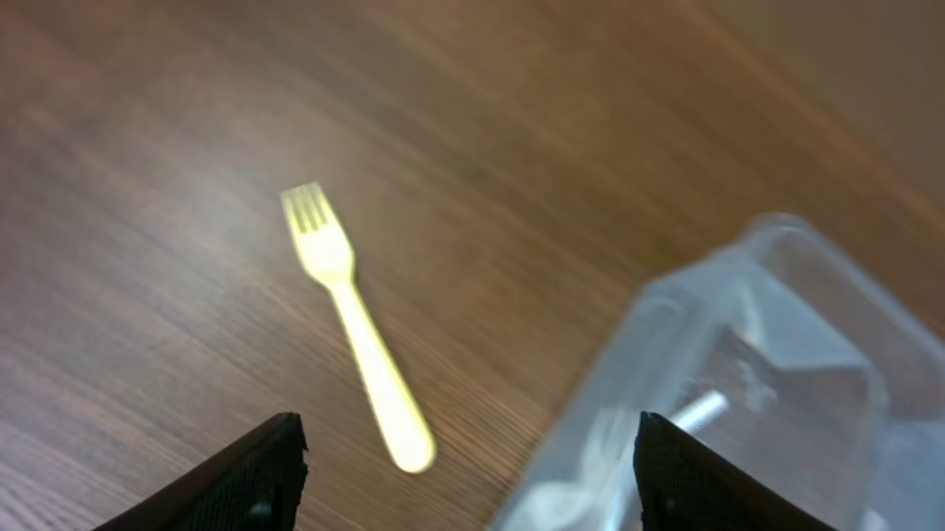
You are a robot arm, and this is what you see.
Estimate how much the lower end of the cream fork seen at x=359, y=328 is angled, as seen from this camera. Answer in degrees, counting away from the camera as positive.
-7
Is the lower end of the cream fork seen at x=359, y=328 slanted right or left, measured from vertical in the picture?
Right
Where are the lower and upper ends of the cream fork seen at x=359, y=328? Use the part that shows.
x=422, y=470 and x=297, y=186
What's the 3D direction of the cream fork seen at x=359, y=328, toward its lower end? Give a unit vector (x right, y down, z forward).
[0.43, 0.89, -0.13]
